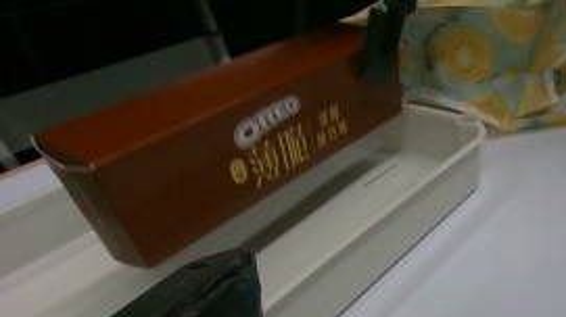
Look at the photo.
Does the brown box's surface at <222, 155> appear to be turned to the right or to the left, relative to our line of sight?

right

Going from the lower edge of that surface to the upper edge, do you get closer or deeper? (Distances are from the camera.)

closer

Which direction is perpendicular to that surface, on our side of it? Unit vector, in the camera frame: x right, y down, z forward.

x=0.63, y=0.21, z=-0.75

